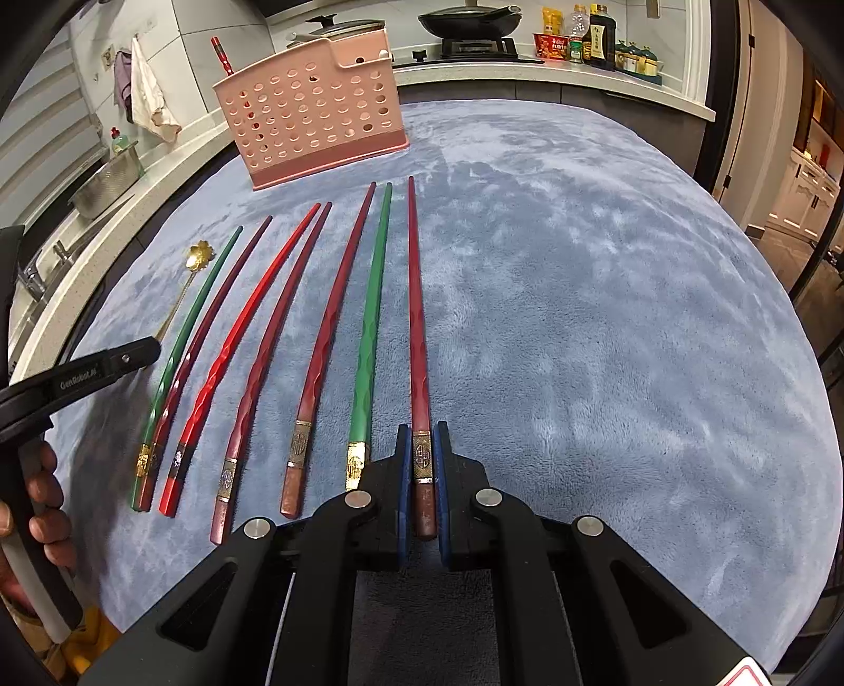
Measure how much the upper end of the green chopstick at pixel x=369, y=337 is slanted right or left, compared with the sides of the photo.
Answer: right by 6°
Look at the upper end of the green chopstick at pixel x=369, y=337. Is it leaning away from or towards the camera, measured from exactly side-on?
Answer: away
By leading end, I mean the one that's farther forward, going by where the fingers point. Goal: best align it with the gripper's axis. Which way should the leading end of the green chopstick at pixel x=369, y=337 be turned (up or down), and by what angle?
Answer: turn it down by 41°
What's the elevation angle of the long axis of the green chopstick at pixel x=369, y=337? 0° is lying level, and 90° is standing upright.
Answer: 0°
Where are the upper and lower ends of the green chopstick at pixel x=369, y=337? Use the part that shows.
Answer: x=390, y=183 and x=357, y=492
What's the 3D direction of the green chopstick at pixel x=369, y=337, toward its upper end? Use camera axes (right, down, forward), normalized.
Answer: (-0.01, -0.81, 0.59)
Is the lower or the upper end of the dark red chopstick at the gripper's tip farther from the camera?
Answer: upper
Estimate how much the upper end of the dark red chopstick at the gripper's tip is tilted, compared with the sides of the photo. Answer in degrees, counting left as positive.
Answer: 2
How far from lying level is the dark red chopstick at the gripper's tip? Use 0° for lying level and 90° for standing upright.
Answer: 1°
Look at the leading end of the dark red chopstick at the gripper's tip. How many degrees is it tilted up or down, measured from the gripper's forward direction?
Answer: up by 40°
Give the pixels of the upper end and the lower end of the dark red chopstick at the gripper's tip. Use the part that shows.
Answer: x=411, y=176 and x=426, y=540
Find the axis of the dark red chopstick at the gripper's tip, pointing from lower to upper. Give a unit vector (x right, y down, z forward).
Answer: (-0.04, -0.79, 0.61)
